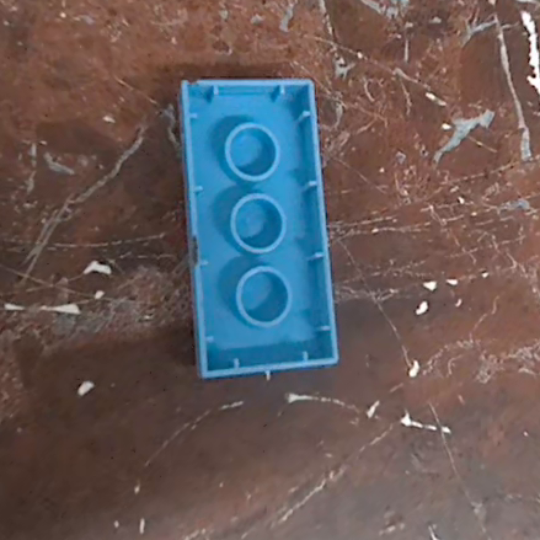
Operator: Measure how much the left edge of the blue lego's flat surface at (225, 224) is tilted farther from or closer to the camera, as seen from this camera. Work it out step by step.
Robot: Normal (right, down, forward): (0.19, -0.12, -0.97)
Result: closer by 8°
